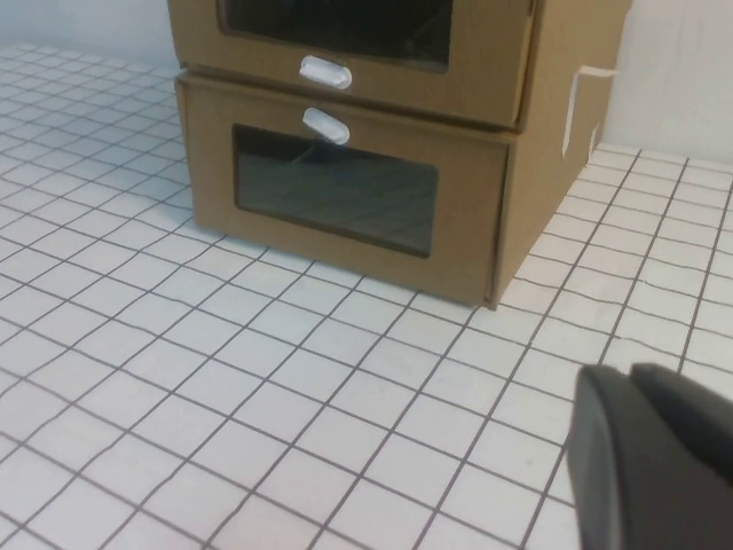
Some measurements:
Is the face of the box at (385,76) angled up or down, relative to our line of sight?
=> down
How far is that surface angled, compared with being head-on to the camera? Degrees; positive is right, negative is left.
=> -28
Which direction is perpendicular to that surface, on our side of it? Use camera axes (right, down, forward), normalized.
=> [-0.47, 0.48, -0.74]
